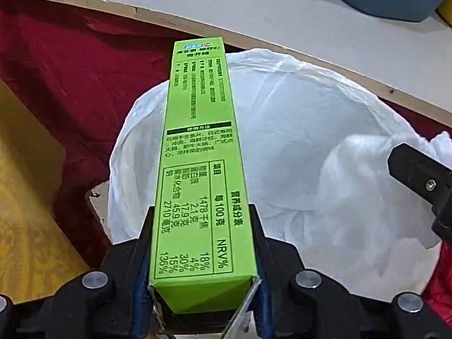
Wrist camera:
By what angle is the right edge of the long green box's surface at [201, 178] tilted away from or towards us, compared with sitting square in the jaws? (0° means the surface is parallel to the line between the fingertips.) 10° towards.
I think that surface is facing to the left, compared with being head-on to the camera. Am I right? Yes.
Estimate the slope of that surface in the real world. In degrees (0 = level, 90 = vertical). 15°.
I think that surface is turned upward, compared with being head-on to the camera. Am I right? Yes.
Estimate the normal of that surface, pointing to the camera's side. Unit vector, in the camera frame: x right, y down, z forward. [-0.11, -0.68, -0.72]
